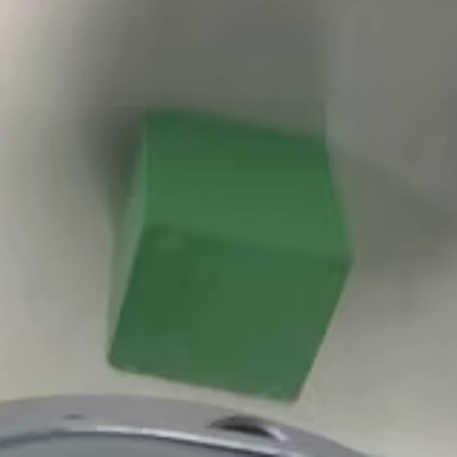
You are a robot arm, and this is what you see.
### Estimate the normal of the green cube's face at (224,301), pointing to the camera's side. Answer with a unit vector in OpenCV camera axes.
x=0.04, y=0.59, z=-0.80

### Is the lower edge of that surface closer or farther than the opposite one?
farther

